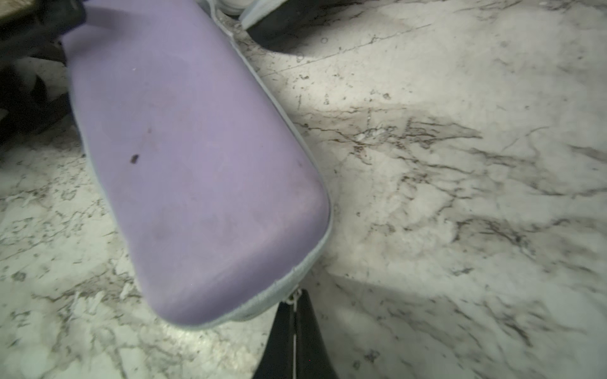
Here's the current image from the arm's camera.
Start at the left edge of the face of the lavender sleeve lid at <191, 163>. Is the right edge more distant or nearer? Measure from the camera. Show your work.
Normal (right, down, forward): (-0.08, -0.35, -0.94)
Result: nearer
